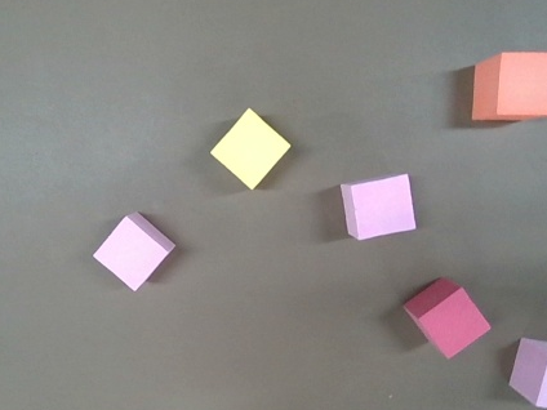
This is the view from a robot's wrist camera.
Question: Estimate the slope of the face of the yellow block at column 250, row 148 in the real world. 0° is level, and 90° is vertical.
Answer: 0°

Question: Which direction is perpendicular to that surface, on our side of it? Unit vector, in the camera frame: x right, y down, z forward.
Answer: (0.06, 0.06, -1.00)

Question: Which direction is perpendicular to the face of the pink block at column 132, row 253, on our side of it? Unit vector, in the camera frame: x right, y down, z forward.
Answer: (0.07, 0.06, -1.00)

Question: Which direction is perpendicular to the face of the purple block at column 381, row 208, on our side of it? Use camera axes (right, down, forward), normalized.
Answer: (0.07, 0.05, -1.00)

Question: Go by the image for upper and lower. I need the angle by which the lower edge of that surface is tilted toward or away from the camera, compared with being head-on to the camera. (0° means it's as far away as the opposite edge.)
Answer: 4° away

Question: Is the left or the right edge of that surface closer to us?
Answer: left

